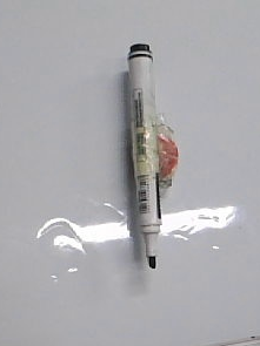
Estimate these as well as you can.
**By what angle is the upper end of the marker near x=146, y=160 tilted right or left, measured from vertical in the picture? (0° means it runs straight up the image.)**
3° left

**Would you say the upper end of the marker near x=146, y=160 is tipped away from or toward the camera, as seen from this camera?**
away

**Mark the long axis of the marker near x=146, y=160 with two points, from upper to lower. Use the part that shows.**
x=139, y=43 and x=152, y=268

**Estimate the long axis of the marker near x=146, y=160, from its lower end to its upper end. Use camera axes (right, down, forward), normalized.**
[-0.05, -0.98, 0.17]

